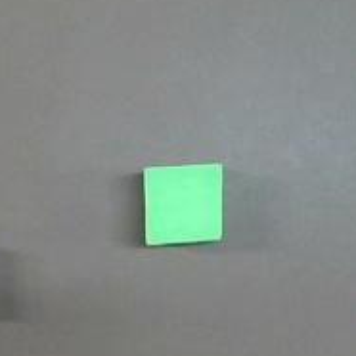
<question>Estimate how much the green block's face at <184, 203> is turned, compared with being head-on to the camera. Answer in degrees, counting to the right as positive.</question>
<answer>0</answer>
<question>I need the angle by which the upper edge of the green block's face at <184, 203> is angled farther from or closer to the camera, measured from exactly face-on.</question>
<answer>Closer to the camera by 2 deg.</answer>
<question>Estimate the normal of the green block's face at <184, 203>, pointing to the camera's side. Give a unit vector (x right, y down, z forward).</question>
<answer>x=0.00, y=0.00, z=-1.00</answer>
